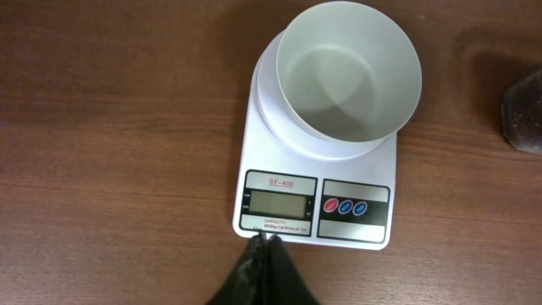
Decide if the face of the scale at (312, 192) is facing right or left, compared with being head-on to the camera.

right

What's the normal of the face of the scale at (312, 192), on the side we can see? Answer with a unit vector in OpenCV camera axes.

[0.11, -0.07, -0.99]

